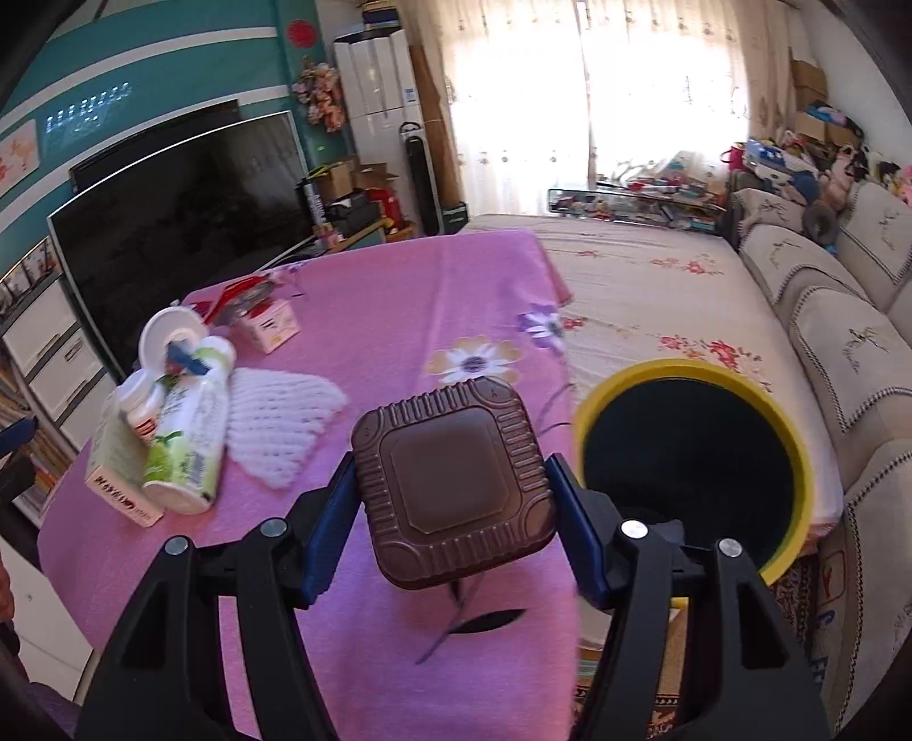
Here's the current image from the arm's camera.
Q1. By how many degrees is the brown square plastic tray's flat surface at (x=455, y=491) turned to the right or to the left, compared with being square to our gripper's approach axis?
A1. Left by 4°.

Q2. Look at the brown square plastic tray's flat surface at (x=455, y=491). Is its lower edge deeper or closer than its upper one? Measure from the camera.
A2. Closer.

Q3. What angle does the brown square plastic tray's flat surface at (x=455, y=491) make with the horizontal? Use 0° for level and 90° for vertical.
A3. 20°.

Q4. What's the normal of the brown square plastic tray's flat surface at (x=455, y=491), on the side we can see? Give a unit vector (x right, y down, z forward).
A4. (-0.04, -0.50, -0.86)

